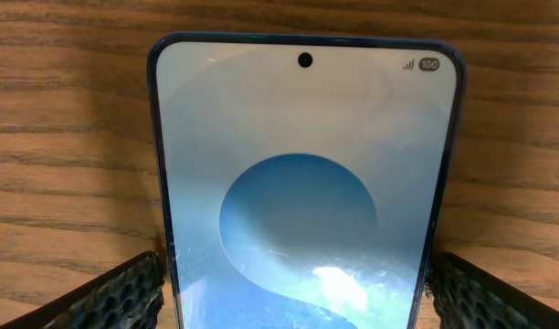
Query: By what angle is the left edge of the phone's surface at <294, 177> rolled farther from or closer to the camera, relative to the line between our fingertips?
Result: farther by 1 degree
